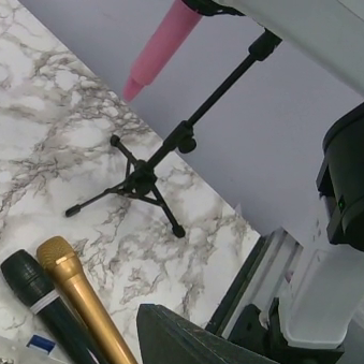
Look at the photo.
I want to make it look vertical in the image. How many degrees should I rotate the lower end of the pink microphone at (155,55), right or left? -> Turn it right by 36°
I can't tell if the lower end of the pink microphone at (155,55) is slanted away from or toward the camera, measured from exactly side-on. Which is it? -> Away
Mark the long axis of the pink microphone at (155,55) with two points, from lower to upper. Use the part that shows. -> (124,98) and (190,7)
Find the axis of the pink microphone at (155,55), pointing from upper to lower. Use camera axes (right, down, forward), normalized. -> (-0.56, 0.48, 0.68)
